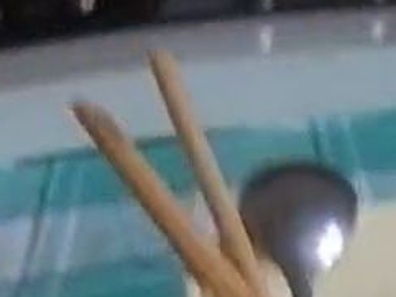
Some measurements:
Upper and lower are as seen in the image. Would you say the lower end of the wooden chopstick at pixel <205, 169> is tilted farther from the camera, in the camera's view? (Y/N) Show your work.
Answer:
Ends: lower <258, 291>; upper <155, 47>
Axis, upper to lower (right, down, forward): [0.39, 0.86, -0.33]
Result: N
